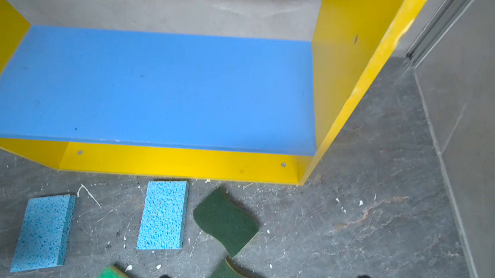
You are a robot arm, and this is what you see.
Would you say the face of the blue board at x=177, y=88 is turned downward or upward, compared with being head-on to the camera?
Up.
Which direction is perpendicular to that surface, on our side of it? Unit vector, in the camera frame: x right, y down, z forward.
[-0.07, -0.49, -0.87]
